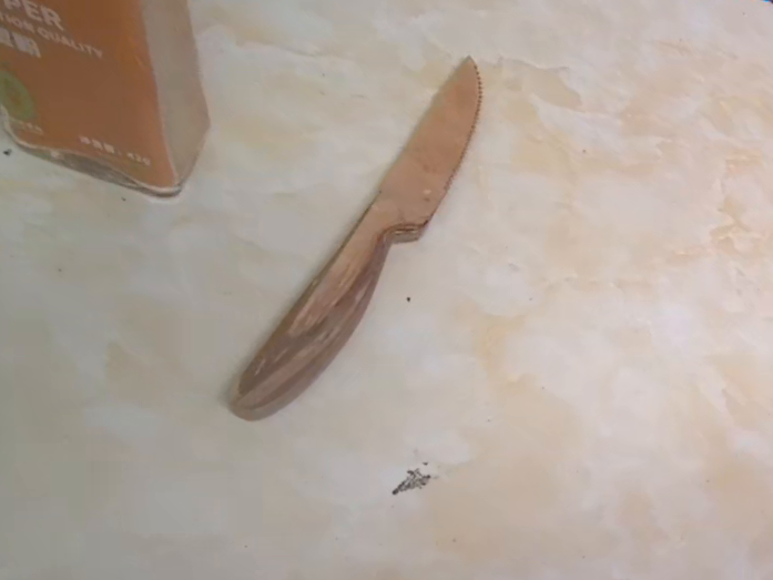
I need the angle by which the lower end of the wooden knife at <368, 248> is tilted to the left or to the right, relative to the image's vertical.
Left by 34°.

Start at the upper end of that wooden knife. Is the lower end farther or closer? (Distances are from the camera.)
Closer.

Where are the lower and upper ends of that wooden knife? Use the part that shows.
<250, 422> and <486, 74>

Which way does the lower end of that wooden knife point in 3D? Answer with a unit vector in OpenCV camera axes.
(-0.41, 0.62, -0.67)

